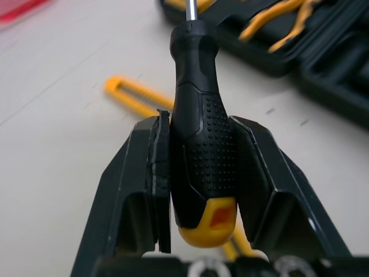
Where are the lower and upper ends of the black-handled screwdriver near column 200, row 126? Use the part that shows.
column 214, row 247 and column 186, row 0
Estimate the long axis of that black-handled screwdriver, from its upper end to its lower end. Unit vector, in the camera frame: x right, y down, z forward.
x=0.07, y=0.91, z=-0.40
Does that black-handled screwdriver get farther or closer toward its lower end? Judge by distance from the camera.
closer
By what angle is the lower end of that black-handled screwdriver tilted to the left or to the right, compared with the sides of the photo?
6 degrees right
